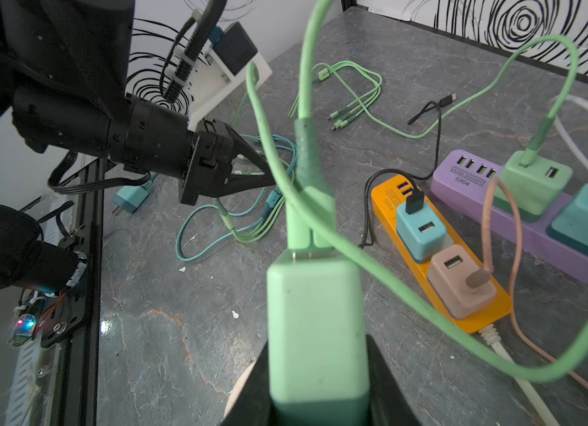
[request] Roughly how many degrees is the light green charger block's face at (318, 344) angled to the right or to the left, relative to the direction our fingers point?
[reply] 0 degrees.
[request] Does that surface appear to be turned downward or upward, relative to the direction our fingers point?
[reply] Up.
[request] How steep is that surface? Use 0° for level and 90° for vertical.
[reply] 33 degrees.
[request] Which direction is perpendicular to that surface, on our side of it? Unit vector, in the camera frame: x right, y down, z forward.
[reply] x=-0.10, y=-0.04, z=-0.99
